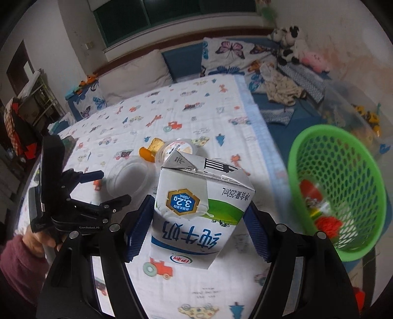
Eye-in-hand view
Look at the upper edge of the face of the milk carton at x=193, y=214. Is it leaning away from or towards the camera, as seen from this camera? towards
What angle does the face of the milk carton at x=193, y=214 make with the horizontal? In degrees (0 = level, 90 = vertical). 52°
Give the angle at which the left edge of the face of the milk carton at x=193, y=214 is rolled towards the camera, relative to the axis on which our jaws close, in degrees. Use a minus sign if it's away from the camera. -1
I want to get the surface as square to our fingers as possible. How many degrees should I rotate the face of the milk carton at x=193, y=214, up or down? turn it 2° down
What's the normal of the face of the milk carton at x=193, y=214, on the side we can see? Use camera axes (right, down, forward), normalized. x=-0.03, y=0.22, z=-0.97
